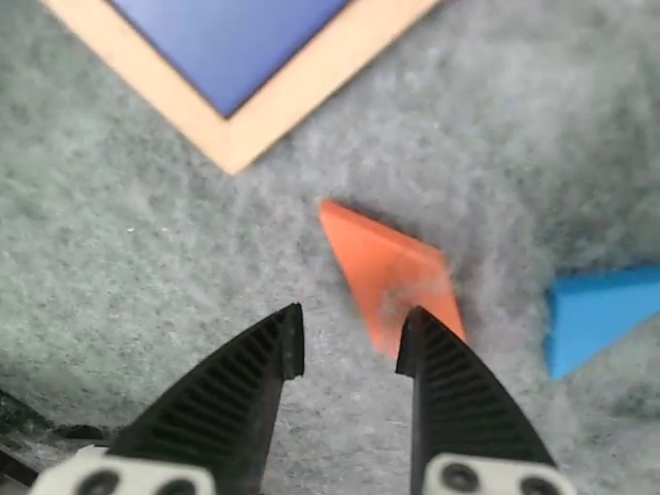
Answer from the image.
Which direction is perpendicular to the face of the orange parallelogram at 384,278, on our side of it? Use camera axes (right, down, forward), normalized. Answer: [-0.12, 0.51, -0.85]
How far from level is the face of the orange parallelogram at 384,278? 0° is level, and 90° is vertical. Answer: 3 degrees.
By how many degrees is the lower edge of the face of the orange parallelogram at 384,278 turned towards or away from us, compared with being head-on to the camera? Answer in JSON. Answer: {"direction": "away", "degrees": 35}
